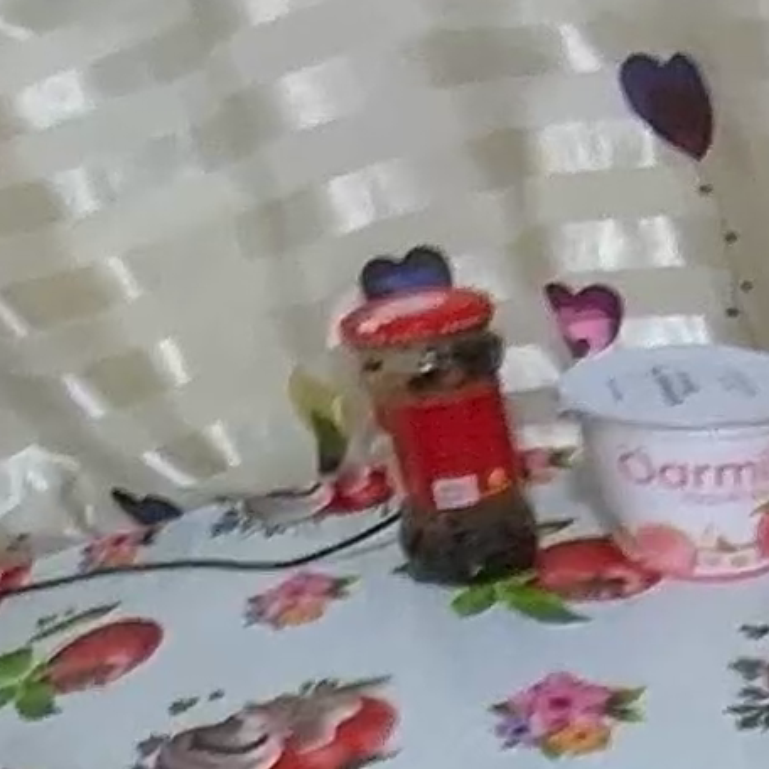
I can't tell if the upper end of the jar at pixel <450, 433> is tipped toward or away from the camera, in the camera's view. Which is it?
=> Toward
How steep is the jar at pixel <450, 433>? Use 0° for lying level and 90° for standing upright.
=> 88 degrees
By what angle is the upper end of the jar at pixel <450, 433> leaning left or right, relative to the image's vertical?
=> Left by 12 degrees
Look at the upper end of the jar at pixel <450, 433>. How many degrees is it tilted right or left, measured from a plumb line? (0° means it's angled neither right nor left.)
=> Right by 1 degree
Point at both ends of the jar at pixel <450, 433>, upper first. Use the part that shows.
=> <416, 289> and <481, 580>
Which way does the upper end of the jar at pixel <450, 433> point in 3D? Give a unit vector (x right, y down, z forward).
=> [-0.21, -0.93, -0.29]
